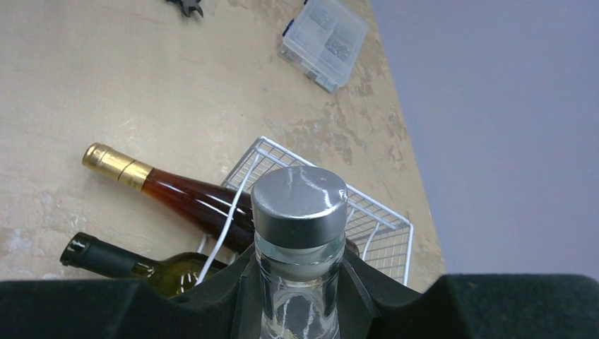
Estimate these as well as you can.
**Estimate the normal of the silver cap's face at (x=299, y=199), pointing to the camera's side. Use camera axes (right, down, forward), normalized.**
(-0.02, -0.82, -0.57)

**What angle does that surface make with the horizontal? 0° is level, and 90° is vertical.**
42°

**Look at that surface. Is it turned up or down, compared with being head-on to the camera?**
Up

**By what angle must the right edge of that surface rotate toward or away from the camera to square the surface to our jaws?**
Turn it away from the camera by 1°

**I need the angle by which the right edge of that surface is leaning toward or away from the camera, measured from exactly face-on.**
Toward the camera by 2°

